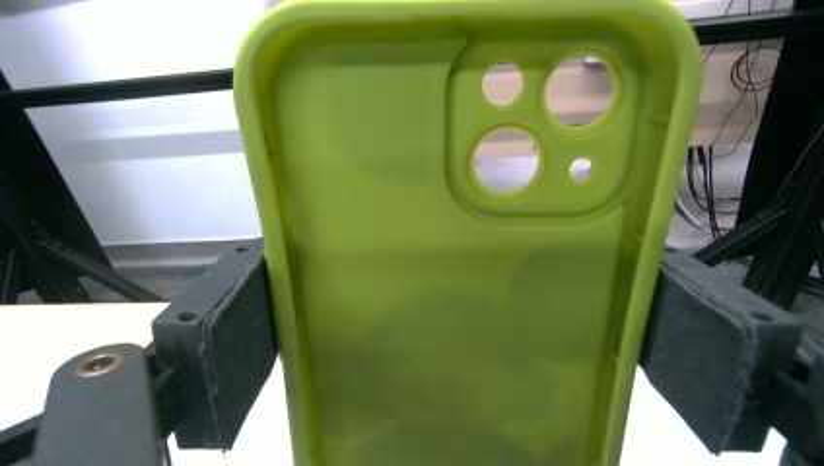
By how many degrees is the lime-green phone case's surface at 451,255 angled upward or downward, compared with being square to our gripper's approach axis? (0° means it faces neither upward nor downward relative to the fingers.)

2 degrees downward

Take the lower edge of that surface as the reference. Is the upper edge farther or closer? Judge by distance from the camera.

closer

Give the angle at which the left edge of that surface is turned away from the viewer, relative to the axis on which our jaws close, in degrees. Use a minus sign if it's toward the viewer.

0

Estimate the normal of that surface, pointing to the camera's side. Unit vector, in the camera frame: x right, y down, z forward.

x=0.00, y=0.34, z=-0.94

